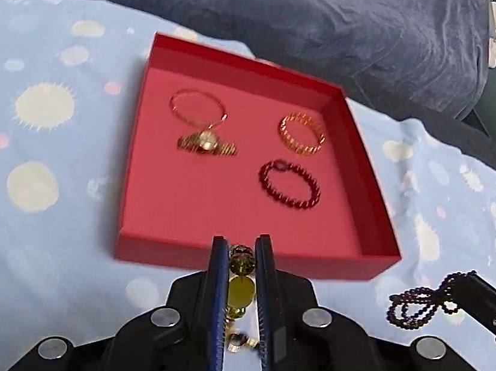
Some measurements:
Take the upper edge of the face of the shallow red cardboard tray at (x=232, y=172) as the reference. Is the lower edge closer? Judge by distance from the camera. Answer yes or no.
yes
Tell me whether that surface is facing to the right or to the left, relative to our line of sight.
right
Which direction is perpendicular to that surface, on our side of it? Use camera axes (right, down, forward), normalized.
x=0.39, y=-0.55, z=-0.74
